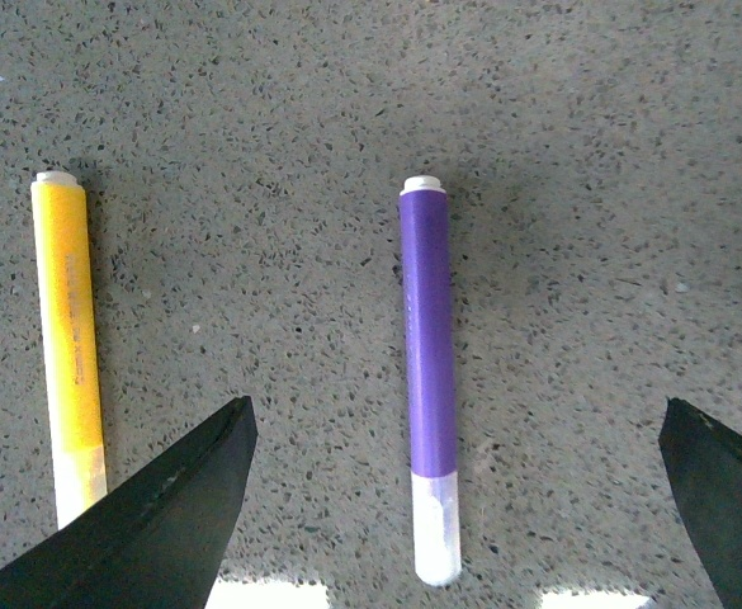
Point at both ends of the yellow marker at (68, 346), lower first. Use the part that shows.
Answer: (85, 521) and (53, 171)
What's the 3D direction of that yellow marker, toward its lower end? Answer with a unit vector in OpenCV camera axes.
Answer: (0.09, 1.00, -0.01)
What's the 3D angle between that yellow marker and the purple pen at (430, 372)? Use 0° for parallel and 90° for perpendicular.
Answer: 3°.
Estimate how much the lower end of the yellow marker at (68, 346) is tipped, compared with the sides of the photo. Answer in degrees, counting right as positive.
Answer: 5
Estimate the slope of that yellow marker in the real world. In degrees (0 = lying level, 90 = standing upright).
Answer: 2°.
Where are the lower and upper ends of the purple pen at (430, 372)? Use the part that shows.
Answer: (438, 585) and (423, 176)
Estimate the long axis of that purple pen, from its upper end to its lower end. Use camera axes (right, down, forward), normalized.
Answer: (0.03, 1.00, -0.03)
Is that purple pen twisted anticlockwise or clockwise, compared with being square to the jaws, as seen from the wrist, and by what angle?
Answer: 4° anticlockwise.
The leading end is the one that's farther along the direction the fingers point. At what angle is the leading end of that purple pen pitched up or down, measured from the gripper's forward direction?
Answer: 59° up.
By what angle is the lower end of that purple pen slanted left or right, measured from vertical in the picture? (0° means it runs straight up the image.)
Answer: 2° right.
